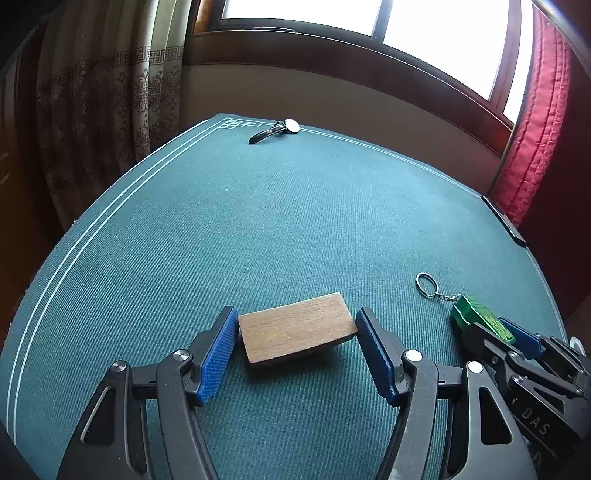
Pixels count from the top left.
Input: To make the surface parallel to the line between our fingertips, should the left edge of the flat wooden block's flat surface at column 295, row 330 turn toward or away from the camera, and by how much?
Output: Turn it 3 degrees away from the camera
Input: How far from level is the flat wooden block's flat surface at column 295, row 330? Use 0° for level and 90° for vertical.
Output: 7 degrees
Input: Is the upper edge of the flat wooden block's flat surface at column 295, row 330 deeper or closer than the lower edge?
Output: Deeper
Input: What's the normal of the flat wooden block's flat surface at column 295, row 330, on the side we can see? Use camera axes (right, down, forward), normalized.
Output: (0.06, -0.68, -0.73)
